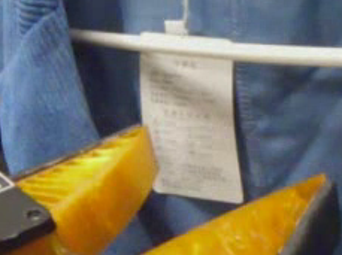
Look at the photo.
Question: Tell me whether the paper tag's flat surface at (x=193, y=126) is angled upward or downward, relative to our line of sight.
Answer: Downward.

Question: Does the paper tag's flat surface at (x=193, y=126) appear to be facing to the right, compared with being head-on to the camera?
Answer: No.

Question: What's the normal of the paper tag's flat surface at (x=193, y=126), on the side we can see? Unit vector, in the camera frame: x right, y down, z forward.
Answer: x=-0.50, y=0.31, z=-0.81

